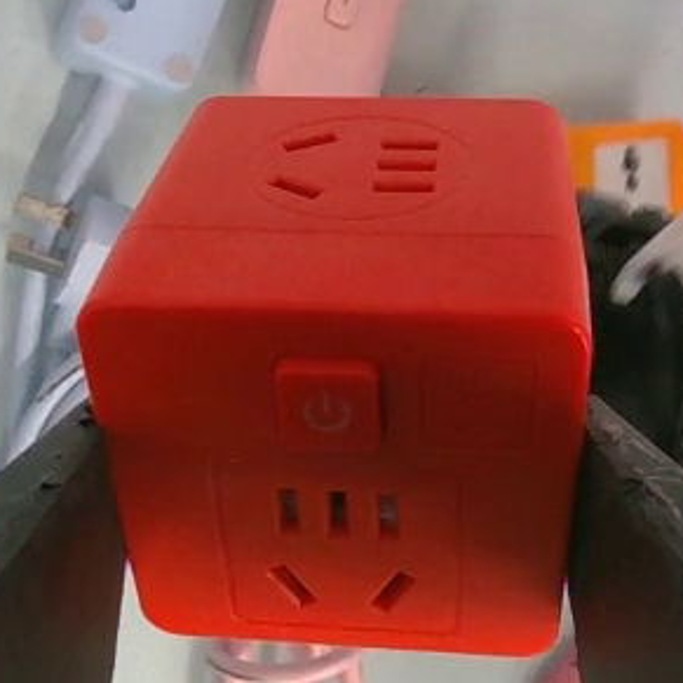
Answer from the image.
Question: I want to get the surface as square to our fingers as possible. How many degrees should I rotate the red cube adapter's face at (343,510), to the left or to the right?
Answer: turn it right by 5 degrees

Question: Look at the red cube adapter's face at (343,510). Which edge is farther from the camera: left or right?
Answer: left

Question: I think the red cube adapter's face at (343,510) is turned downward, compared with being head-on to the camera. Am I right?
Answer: yes

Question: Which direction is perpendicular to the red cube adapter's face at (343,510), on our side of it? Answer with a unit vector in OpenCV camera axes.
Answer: x=-0.11, y=0.56, z=-0.82

